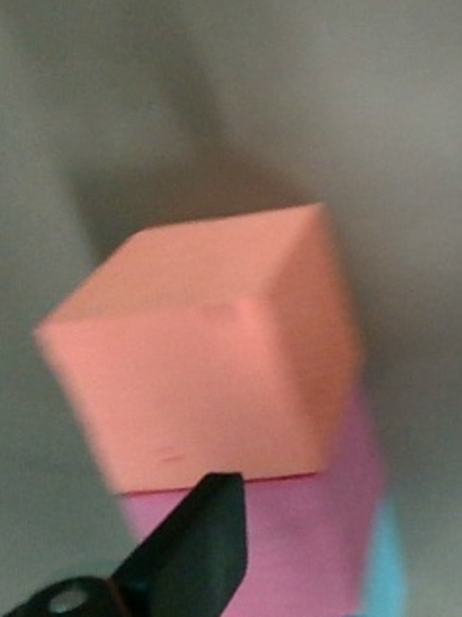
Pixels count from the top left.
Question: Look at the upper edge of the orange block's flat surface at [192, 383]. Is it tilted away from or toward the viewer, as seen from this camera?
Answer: Toward

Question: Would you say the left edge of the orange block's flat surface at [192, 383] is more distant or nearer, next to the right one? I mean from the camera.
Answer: More distant

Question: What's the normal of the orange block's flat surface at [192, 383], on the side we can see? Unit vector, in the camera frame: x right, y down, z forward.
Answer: x=-0.28, y=0.54, z=-0.79

